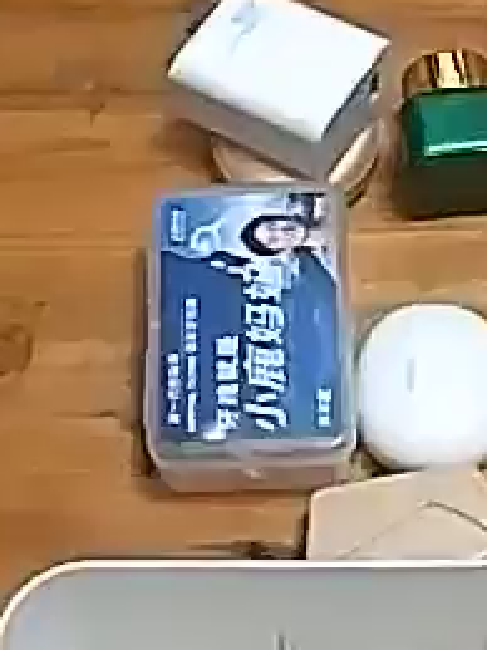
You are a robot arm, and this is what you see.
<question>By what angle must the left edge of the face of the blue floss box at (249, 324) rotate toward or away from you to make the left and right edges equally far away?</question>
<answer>turn it toward me by 3 deg</answer>
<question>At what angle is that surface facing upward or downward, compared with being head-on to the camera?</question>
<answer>up by 25 deg</answer>
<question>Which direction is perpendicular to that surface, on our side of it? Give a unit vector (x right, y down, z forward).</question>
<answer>x=-0.06, y=-0.42, z=-0.90</answer>
